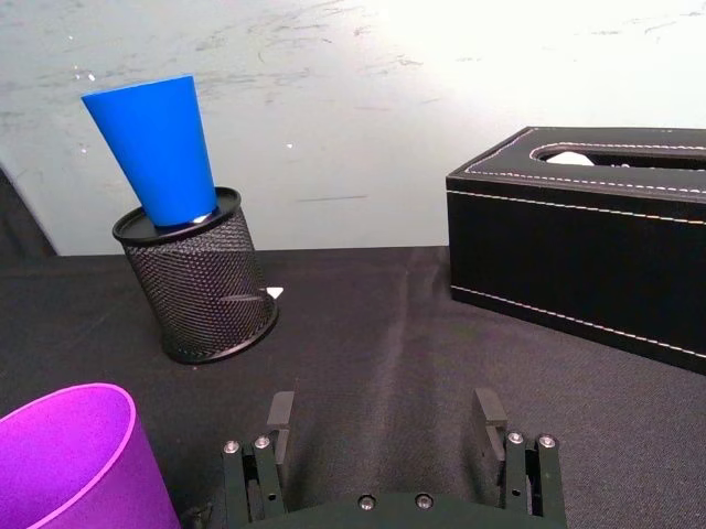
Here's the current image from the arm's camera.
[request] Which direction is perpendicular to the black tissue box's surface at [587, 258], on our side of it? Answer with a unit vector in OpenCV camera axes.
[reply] x=-0.65, y=0.48, z=-0.58
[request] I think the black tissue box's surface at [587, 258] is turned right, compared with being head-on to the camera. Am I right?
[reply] Nope
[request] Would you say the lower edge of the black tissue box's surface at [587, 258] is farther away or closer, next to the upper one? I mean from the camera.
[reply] Farther away
